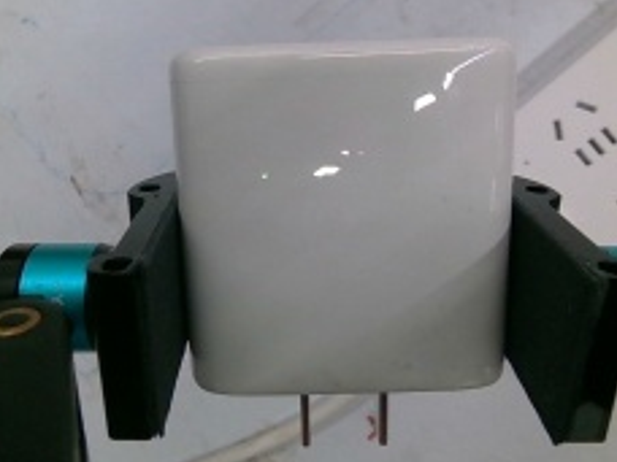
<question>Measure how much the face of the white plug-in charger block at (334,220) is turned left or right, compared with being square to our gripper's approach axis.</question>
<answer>Left by 2 deg.</answer>
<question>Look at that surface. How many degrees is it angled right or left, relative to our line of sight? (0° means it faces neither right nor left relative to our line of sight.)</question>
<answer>Right by 3 deg.</answer>
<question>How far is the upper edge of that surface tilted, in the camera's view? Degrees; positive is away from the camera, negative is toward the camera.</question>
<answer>-13</answer>
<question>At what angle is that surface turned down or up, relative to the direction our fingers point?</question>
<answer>Up by 5 deg.</answer>
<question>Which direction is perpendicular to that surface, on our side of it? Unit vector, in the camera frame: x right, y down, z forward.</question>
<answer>x=0.01, y=0.24, z=-0.97</answer>
